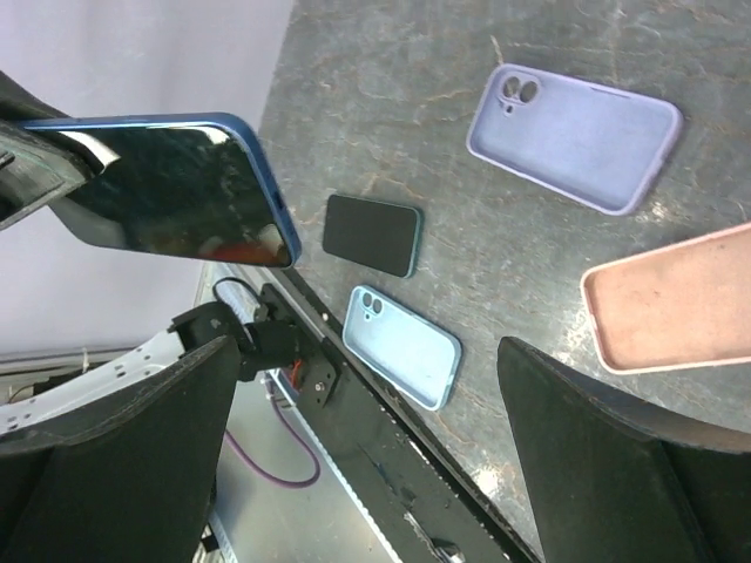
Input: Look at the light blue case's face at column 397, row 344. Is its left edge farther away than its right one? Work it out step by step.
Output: Normal (right, down, forward): [-0.74, 0.01, -0.68]
Result: yes
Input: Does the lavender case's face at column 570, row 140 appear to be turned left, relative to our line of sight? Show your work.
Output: Normal (right, down, forward): [-0.74, 0.02, -0.68]
Result: yes
